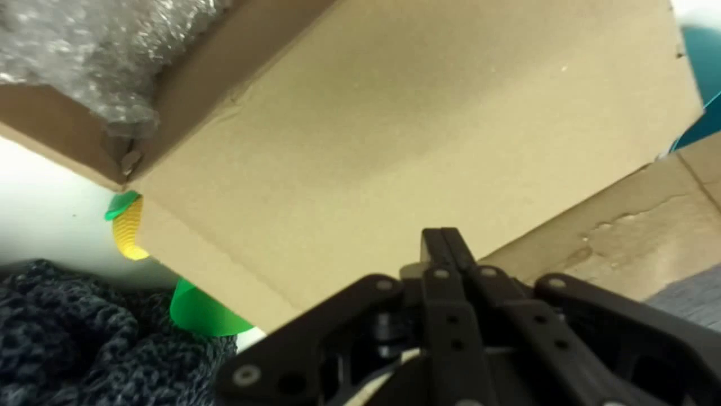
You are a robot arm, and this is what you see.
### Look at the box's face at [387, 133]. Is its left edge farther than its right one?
No.

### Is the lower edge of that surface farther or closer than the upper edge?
Farther.

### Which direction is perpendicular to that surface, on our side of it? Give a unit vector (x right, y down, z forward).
x=0.14, y=0.60, z=-0.79

